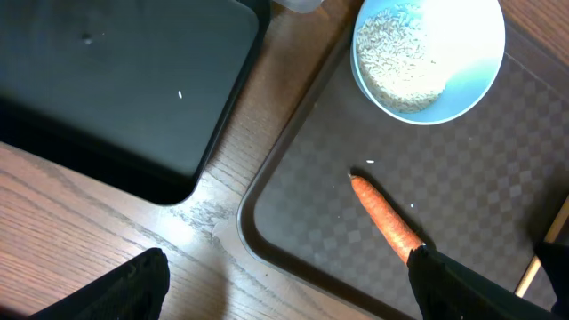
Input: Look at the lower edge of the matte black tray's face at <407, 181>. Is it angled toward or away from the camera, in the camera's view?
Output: Away from the camera.
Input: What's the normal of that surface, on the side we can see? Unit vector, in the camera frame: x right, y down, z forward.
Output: (0.07, 0.17, -0.98)
